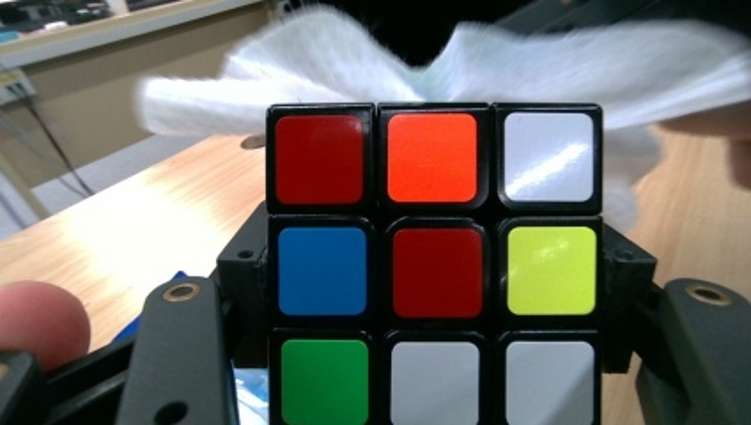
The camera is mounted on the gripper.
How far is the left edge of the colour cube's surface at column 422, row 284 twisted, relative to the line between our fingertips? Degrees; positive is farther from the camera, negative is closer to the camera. 3
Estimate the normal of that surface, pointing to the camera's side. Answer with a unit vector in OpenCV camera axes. x=-0.05, y=0.00, z=-1.00
